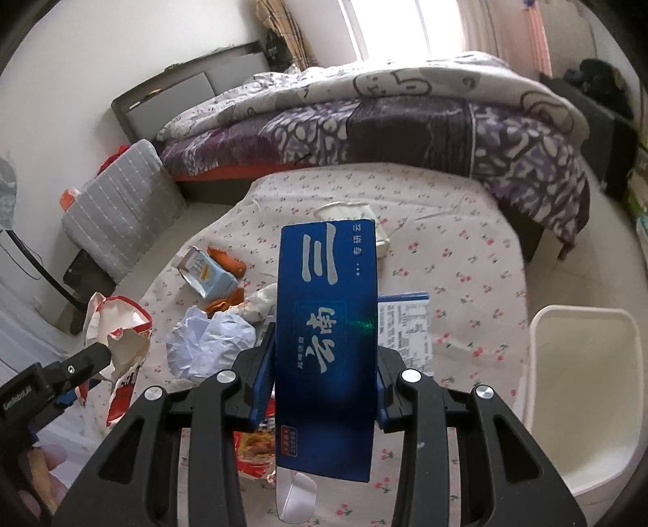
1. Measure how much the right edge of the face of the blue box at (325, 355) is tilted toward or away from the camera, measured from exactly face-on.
toward by 15 degrees
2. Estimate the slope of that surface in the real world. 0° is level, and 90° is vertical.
27 degrees
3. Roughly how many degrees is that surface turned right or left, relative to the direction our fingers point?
left by 19 degrees
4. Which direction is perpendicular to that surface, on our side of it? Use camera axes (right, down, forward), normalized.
(-0.27, -0.21, -0.94)
